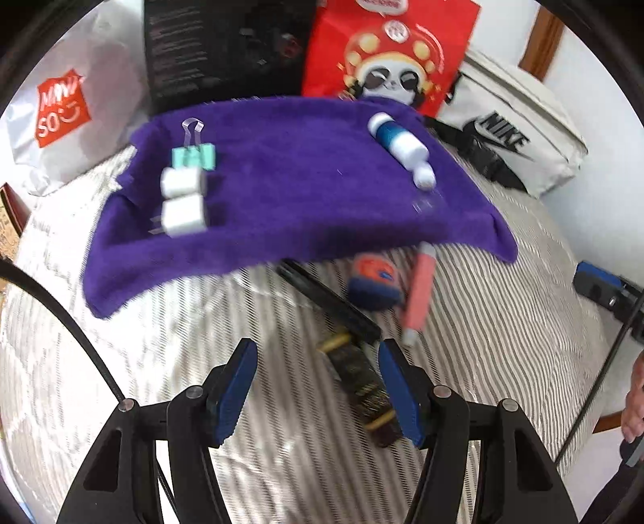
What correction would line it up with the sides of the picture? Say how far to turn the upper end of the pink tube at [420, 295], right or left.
turn it 13 deg left

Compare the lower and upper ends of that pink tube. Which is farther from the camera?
upper

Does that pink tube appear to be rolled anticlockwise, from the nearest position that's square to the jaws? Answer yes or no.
no

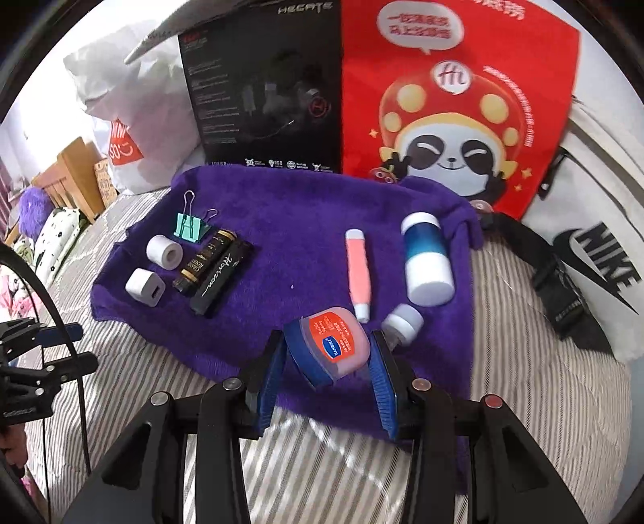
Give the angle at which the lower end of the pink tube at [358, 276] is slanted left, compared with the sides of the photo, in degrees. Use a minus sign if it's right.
-6

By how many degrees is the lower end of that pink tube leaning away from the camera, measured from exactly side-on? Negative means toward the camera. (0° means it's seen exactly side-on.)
-35

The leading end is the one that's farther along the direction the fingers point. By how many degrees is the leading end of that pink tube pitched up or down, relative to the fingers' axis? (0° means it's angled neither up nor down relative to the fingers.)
41 deg up

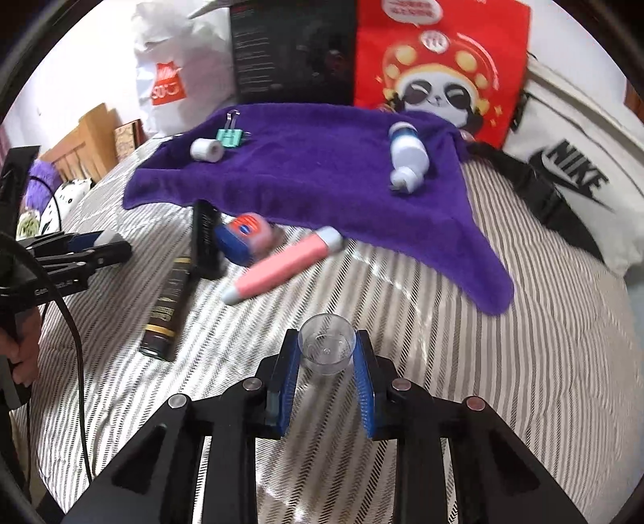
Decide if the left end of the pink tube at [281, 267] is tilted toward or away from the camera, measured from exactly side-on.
toward

